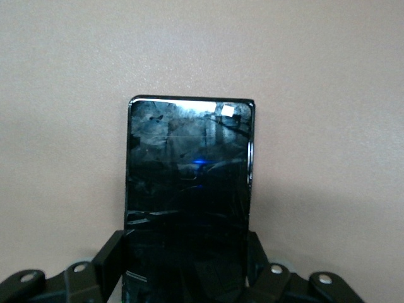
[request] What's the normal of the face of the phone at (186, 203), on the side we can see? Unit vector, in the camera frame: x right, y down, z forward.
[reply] x=-0.02, y=0.03, z=-1.00
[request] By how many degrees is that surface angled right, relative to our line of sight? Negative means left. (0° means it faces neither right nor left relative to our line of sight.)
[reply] -5
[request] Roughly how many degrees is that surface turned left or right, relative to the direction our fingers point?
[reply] left by 1°
